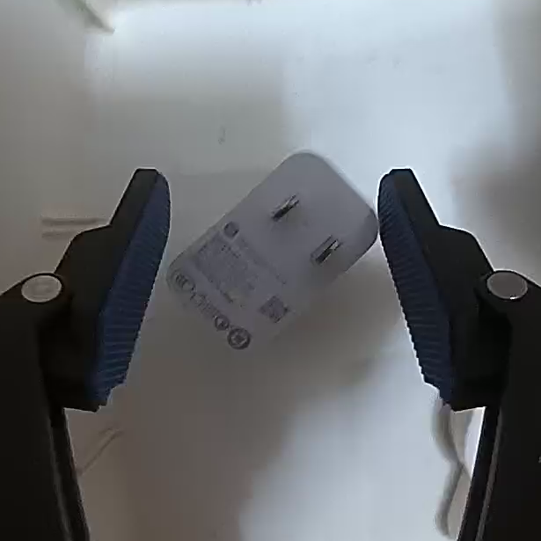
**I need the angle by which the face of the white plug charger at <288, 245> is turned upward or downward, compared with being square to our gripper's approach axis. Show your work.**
Normal (right, down, forward): x=-0.02, y=0.09, z=-1.00
Fingers: x=-0.01, y=-0.63, z=0.78
Result: 34 degrees up

